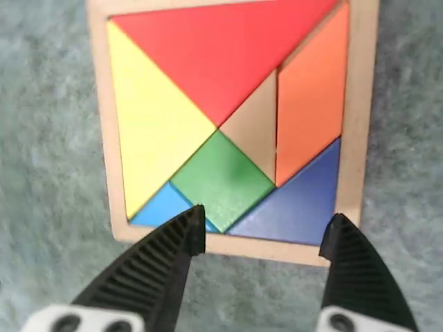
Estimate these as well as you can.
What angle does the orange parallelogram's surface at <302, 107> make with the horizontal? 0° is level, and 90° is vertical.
1 deg
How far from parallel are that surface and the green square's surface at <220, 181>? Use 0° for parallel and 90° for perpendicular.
2 deg
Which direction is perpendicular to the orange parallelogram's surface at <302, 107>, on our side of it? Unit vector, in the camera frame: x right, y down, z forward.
[-0.34, 0.24, -0.91]
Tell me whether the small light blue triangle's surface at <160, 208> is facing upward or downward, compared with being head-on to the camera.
downward
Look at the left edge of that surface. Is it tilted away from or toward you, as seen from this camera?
away from me
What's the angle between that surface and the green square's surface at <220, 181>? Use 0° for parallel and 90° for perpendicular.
1 deg
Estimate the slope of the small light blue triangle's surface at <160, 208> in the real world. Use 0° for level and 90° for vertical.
2 deg
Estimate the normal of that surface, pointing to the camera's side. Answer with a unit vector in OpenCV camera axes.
[-0.34, 0.21, -0.92]
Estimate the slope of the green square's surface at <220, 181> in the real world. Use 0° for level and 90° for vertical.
1 deg
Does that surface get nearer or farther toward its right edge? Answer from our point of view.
nearer
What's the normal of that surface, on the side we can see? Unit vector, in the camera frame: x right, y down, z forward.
[-0.32, 0.22, -0.92]
